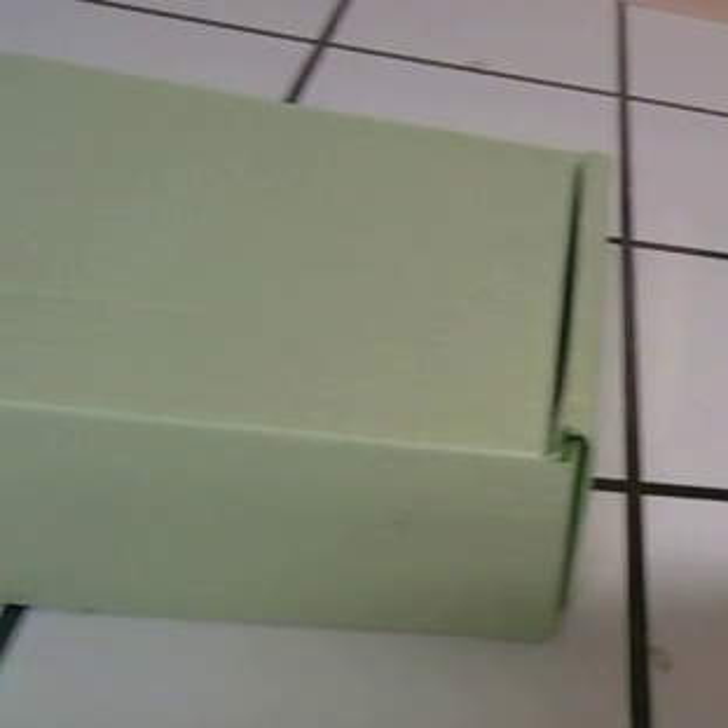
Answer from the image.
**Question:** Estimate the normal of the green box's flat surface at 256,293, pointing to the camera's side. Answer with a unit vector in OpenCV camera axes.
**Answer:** [-0.05, -0.79, -0.61]

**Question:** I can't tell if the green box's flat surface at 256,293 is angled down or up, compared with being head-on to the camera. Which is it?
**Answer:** up

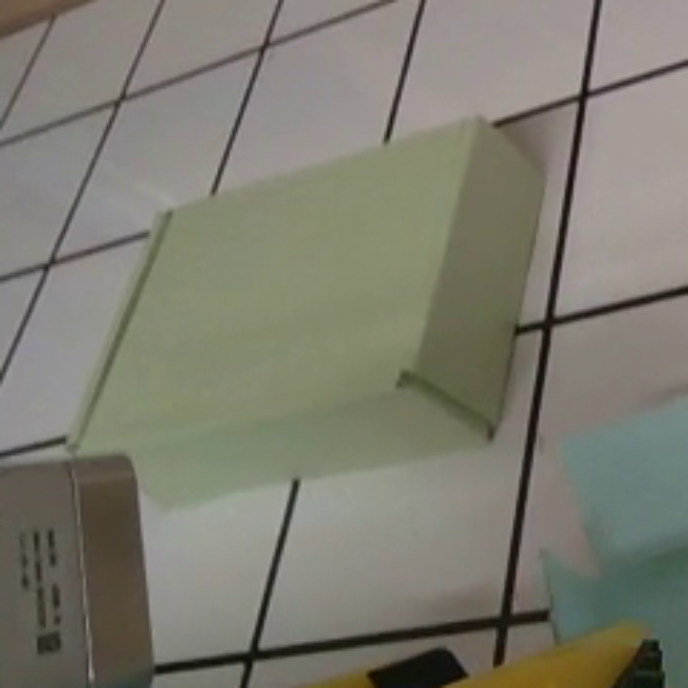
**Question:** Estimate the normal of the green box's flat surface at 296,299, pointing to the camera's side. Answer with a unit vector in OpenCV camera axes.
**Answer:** [-0.68, -0.44, -0.58]

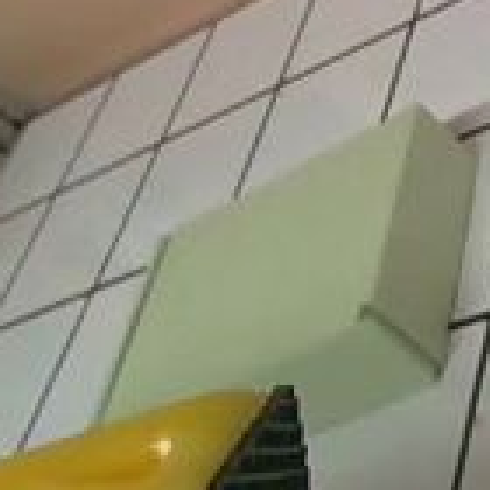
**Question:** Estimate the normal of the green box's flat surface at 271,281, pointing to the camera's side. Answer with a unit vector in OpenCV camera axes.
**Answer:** [-0.71, -0.54, -0.45]

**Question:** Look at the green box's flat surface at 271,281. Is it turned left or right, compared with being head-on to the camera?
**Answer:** left

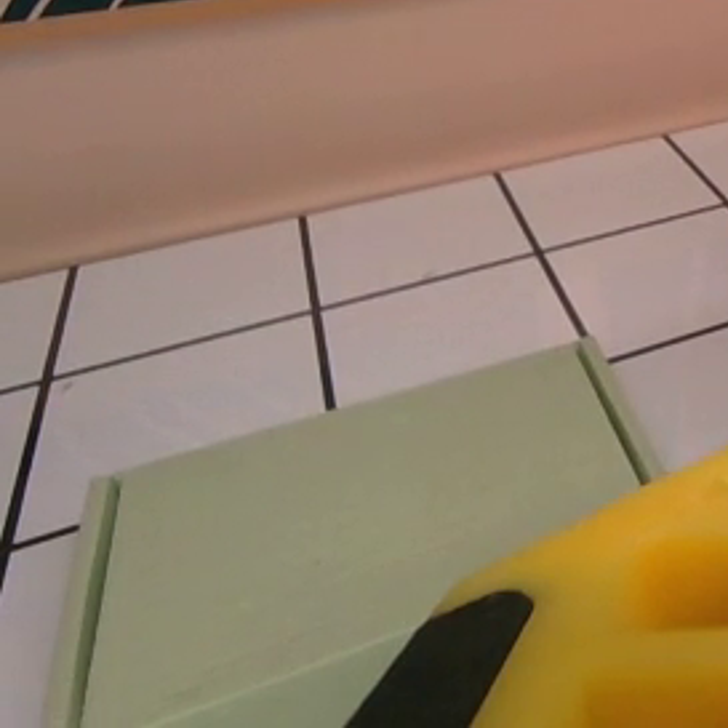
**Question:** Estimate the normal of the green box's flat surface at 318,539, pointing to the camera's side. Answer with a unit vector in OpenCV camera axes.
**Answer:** [-0.20, -0.81, -0.55]

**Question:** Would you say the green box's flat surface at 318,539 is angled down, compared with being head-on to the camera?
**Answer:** no

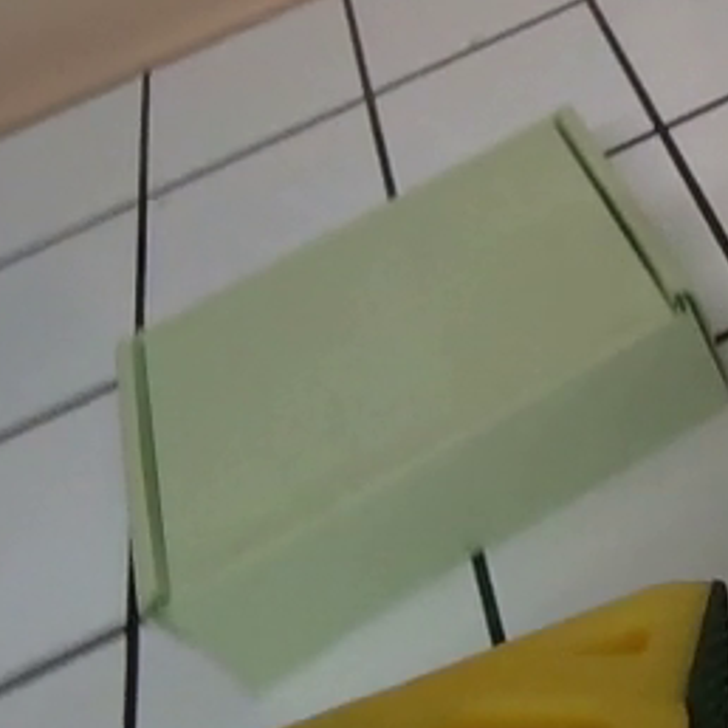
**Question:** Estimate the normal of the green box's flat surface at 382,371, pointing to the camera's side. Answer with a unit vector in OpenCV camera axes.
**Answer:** [-0.47, -0.58, -0.67]

